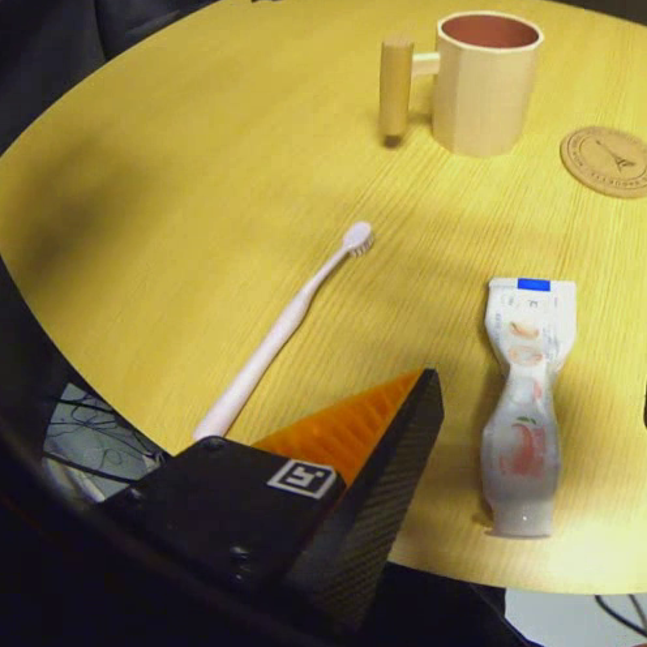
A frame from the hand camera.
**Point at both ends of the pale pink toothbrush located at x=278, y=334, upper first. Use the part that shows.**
x=367, y=221 and x=206, y=450

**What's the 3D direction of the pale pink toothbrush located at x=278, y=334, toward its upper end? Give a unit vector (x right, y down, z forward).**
[0.54, -0.82, 0.19]

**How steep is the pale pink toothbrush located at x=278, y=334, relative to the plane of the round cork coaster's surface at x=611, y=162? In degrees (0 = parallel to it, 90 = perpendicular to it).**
0 deg

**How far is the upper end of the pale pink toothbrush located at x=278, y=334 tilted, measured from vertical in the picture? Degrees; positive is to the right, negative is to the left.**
35

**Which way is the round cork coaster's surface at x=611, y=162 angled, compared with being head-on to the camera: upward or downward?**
up

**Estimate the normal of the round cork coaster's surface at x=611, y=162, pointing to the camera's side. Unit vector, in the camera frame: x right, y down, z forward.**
[-0.22, -0.37, -0.91]

